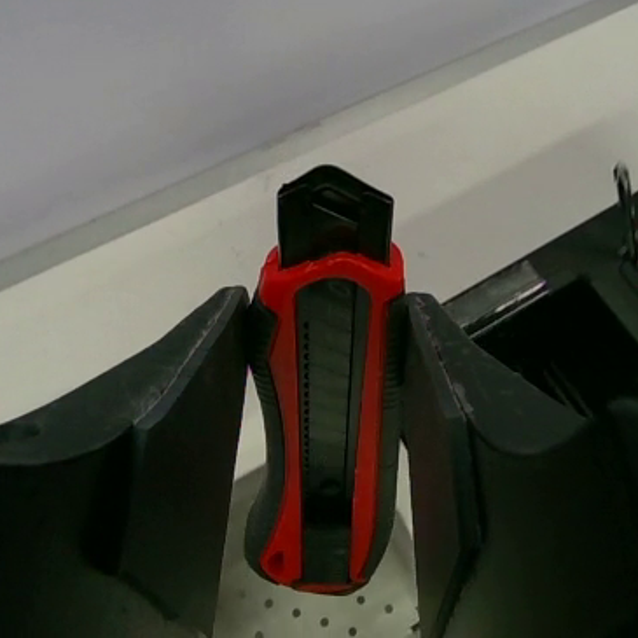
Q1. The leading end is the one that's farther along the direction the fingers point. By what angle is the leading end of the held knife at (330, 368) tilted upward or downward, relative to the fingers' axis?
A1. 72° up.

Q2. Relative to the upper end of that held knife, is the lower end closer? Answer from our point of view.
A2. No.

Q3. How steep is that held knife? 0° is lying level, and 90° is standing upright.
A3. 61°.

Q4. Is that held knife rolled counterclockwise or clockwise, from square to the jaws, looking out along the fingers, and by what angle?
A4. 1° CW.

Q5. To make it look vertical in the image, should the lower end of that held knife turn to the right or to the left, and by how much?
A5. Turn it 1° right.

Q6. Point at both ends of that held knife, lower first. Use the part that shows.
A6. (327, 595) and (333, 165)

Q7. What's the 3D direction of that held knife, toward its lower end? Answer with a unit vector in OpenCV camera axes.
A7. [0.00, 0.76, 0.65]

